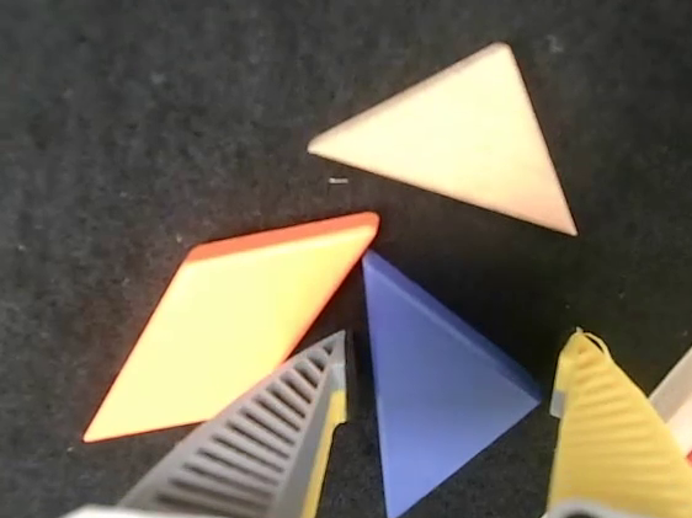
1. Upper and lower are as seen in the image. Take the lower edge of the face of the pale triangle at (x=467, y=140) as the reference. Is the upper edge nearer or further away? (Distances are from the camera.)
nearer
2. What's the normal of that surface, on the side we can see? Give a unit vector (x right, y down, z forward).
x=-0.10, y=0.46, z=-0.88
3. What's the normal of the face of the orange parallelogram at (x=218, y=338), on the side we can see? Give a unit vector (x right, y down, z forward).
x=-0.04, y=0.42, z=-0.90
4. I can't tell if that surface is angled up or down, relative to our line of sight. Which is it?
down
